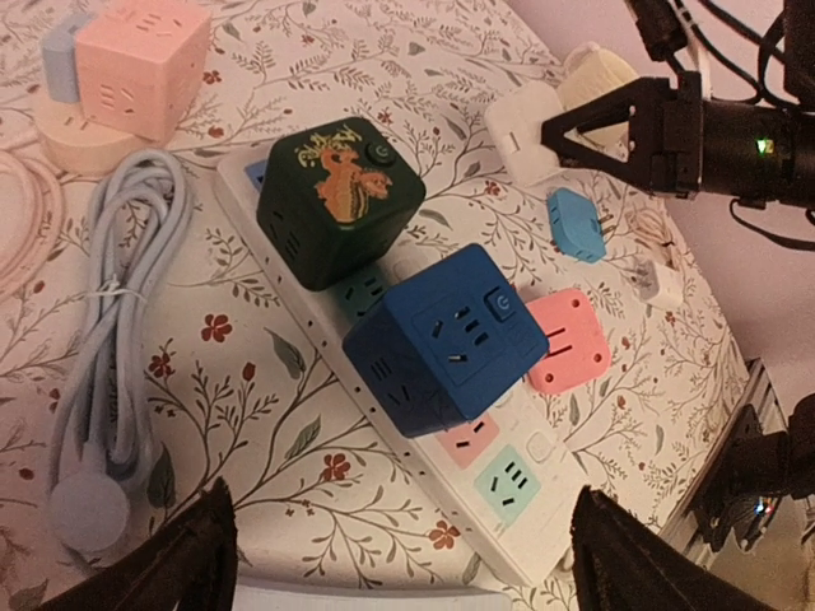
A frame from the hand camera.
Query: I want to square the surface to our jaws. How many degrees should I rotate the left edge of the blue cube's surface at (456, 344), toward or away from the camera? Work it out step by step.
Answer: Normal (right, down, forward): [0.38, -0.37, -0.85]
Line between the fingertips: [1.00, 0.00, 0.00]
Result: turn it 22° away from the camera
